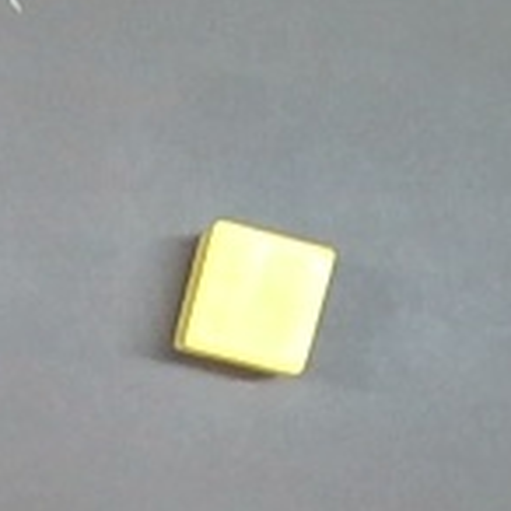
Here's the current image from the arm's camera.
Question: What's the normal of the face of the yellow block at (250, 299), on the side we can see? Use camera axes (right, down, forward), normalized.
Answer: x=0.13, y=-0.06, z=-0.99

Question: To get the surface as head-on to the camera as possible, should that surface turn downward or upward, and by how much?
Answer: Turn it down by 2°.

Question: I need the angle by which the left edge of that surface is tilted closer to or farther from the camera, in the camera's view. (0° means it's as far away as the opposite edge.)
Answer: Closer by 7°.

